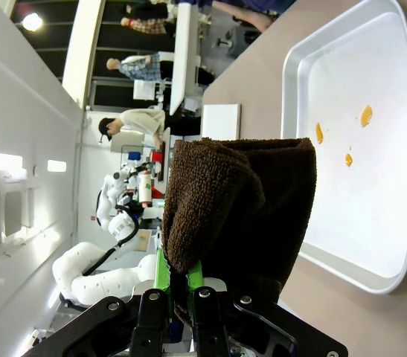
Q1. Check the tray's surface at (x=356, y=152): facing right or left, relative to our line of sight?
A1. Left.

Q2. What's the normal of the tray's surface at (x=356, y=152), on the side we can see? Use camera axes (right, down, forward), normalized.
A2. (-0.96, -0.07, -0.27)

